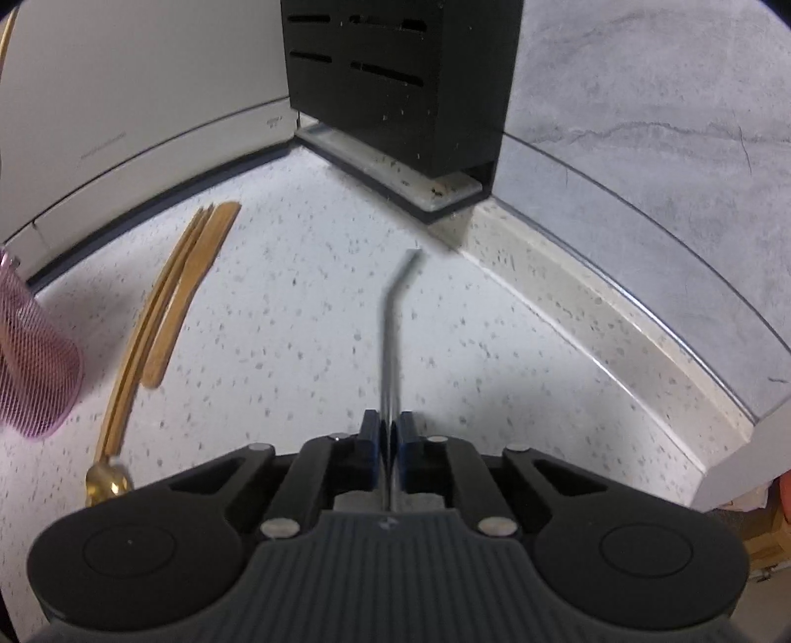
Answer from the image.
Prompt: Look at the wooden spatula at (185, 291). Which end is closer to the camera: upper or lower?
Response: lower

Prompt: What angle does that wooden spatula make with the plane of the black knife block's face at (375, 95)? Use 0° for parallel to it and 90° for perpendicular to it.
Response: 39 degrees

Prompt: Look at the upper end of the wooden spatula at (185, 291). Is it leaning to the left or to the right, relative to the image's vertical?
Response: right

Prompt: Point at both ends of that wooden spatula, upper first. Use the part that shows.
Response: (232, 199) and (148, 388)

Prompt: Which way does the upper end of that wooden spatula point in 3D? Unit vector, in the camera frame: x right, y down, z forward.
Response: (0.00, -0.78, 0.62)

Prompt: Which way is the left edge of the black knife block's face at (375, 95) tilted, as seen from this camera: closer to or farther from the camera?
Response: farther

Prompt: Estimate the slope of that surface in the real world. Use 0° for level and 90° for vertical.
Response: 90 degrees

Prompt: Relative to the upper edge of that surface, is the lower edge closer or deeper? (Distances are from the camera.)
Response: deeper

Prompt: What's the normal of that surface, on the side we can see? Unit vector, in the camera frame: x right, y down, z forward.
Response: (-0.78, 0.48, -0.40)

